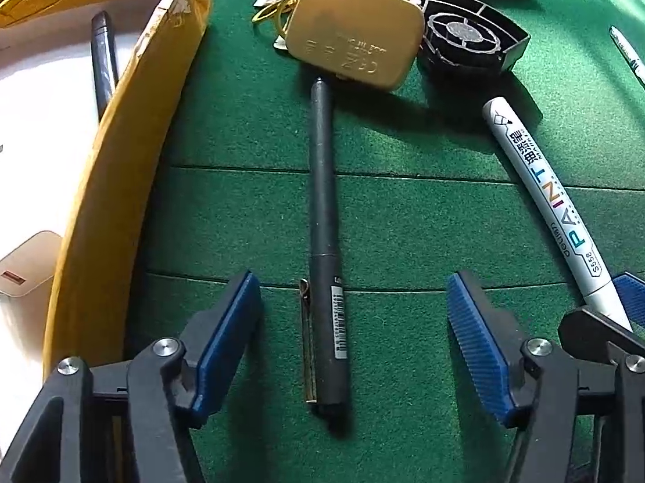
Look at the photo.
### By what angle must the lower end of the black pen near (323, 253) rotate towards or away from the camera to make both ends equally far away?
Turn it 24 degrees away from the camera

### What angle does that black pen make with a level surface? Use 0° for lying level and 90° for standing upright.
1 degree

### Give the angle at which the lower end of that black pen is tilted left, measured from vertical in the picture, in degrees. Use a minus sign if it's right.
-1

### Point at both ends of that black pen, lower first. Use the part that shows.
(328, 428) and (322, 76)

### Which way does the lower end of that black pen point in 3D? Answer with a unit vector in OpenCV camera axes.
(0.01, 0.94, -0.35)

